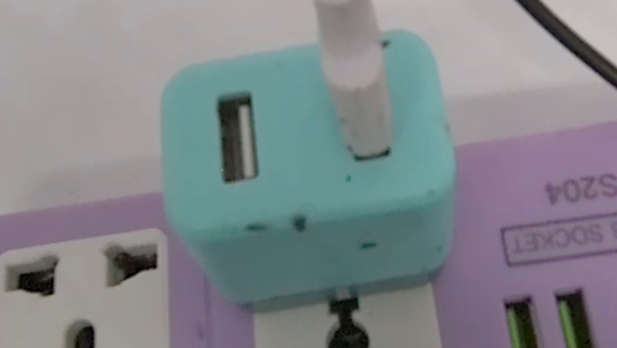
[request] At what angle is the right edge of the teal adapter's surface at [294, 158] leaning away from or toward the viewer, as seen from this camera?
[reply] 10 degrees toward
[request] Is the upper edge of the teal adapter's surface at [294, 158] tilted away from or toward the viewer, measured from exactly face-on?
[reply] Away
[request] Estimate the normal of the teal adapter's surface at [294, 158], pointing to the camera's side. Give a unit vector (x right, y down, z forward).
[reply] x=-0.14, y=-0.36, z=-0.92
